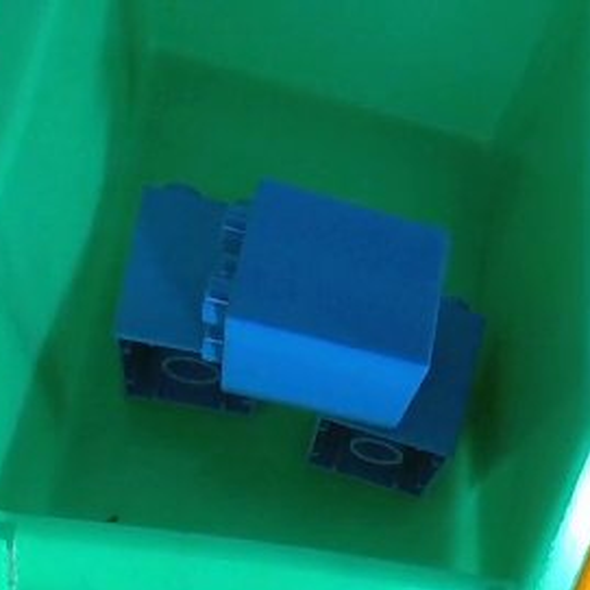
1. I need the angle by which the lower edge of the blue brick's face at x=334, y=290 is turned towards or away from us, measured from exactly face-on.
29° towards us
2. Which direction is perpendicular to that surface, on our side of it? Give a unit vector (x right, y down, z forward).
(0.11, -0.48, -0.87)
